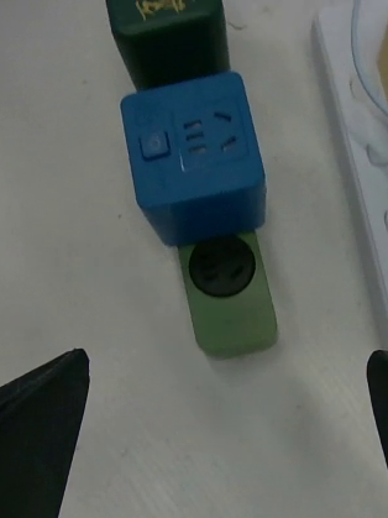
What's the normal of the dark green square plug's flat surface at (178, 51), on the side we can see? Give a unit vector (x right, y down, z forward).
(0.21, 0.92, -0.33)
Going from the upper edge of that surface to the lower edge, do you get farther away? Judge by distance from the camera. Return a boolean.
True
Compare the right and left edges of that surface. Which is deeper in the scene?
Right.
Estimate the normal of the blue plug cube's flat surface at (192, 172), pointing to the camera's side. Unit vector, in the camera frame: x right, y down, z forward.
(-0.14, -0.27, -0.95)
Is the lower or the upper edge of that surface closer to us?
Lower.
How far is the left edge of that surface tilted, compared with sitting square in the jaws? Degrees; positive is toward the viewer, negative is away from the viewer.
-4
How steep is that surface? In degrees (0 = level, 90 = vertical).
1°.
